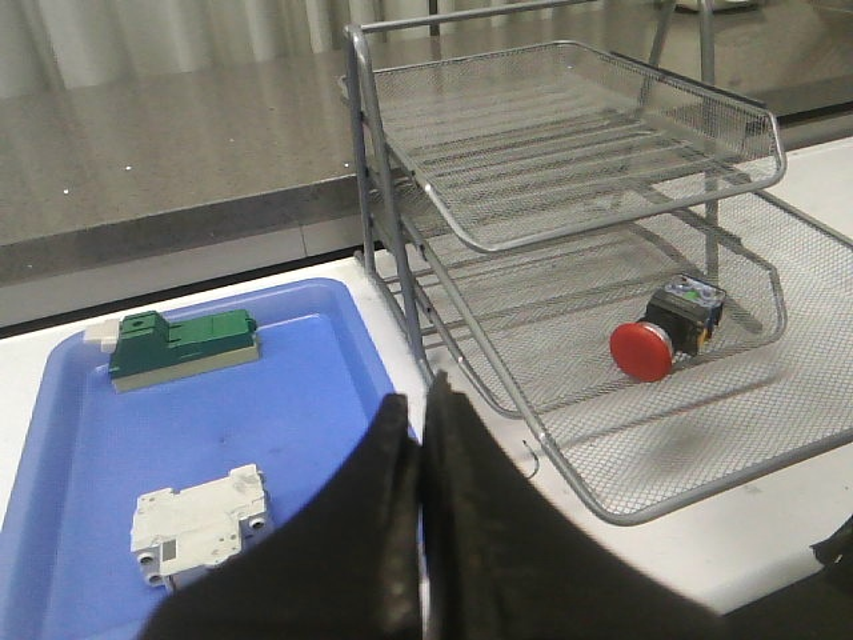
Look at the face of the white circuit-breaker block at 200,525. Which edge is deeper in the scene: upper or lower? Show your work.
Normal (right, down, forward): x=-0.05, y=-0.81, z=-0.58
Result: upper
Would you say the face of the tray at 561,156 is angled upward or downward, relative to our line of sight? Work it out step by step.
Normal (right, down, forward): x=-0.10, y=-0.81, z=-0.58
Result: up
